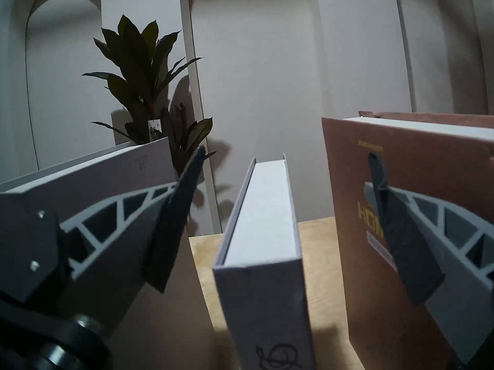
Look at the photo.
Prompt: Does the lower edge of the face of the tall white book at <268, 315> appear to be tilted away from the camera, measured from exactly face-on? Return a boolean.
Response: true

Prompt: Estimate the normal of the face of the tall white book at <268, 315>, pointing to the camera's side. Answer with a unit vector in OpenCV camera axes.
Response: [-0.11, 0.34, -0.94]

